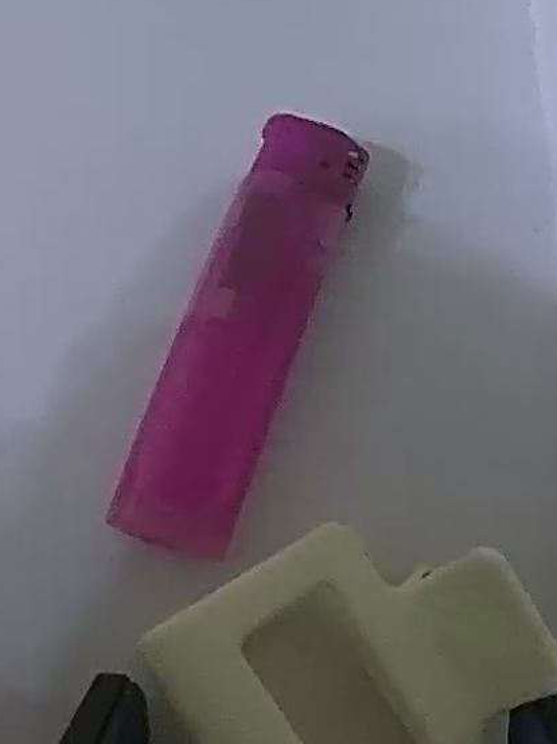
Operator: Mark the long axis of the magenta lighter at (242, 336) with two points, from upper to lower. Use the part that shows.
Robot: (327, 125) and (162, 551)
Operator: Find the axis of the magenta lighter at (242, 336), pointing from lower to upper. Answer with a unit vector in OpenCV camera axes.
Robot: [0.33, -0.89, 0.31]
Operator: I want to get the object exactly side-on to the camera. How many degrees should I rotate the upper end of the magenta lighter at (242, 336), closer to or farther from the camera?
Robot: Turn it 21 deg closer to the camera.
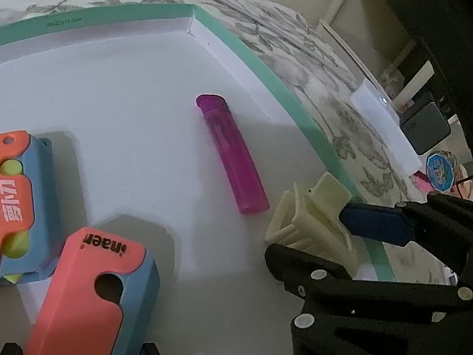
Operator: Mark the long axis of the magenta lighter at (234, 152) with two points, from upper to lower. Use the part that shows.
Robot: (206, 92) and (256, 214)
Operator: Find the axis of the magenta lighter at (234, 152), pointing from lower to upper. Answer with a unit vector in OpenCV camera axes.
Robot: [-0.30, -0.87, 0.39]
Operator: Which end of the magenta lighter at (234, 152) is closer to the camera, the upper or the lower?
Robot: Lower.
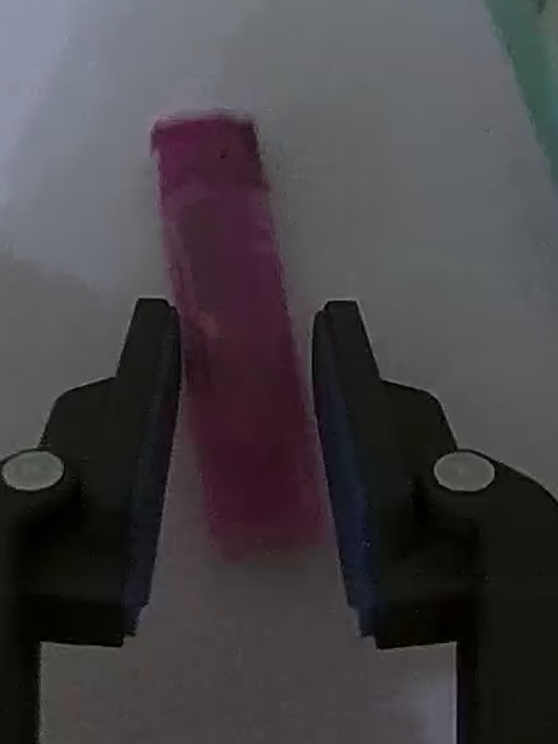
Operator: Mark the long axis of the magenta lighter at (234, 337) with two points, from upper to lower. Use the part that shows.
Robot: (194, 114) and (276, 557)
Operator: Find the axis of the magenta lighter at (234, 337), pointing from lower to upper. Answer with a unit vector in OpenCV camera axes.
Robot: [-0.19, -0.98, 0.11]
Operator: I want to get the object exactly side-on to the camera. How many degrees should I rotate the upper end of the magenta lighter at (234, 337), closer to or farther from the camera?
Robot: Turn it 10 deg closer to the camera.
